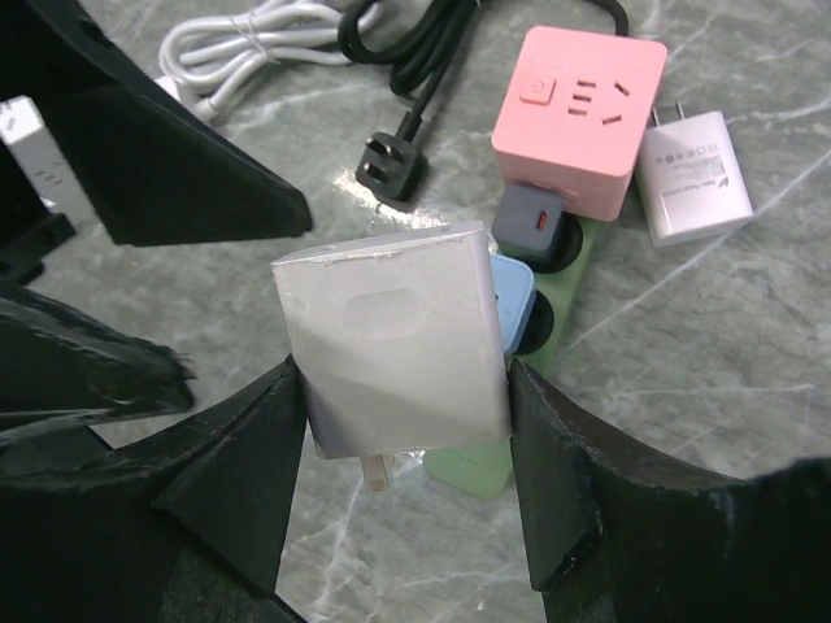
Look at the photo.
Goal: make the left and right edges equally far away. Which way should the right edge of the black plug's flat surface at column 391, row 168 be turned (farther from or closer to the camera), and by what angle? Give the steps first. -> Normal (right, down, forward): (-0.32, 0.03, -0.95)
Result: Turn it 22° farther from the camera.
